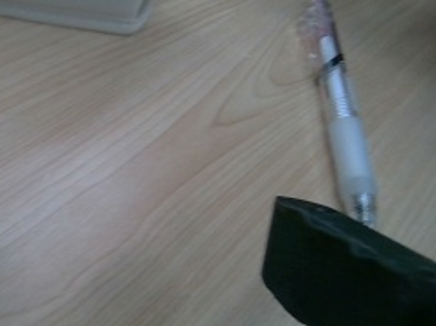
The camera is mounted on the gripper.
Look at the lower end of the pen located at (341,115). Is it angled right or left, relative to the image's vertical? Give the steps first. Ends: lower (367,227); upper (313,0)
Result: Right
